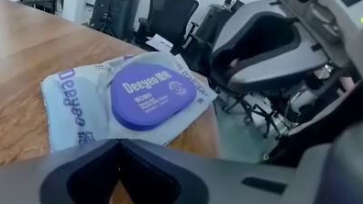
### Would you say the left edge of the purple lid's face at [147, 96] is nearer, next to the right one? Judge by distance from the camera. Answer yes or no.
Yes

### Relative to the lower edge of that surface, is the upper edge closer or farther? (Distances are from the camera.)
Farther

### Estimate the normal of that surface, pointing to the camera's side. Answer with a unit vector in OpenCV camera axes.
[0.50, -0.56, -0.66]

